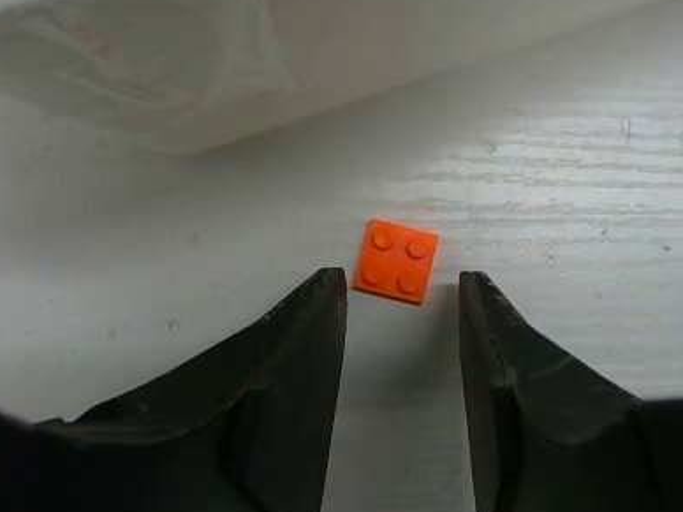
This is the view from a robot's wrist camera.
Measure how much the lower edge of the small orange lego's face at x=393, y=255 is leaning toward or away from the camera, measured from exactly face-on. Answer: toward the camera by 4 degrees
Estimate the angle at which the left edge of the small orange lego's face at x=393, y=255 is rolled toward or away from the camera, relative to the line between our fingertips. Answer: toward the camera by 5 degrees
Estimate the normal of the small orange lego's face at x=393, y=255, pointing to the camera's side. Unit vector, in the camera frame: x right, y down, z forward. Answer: [-0.05, -0.08, -1.00]
